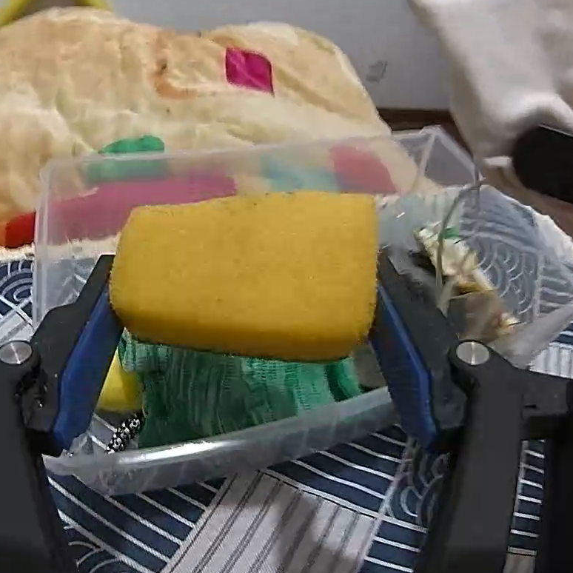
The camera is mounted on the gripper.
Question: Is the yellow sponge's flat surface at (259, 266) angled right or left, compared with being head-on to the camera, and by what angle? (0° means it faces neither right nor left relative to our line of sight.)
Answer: 3° right

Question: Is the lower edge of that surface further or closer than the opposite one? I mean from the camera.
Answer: Closer

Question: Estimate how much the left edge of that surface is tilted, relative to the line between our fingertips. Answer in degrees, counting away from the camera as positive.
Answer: -1

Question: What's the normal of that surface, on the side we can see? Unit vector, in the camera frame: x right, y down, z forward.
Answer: (0.10, -0.31, -0.95)

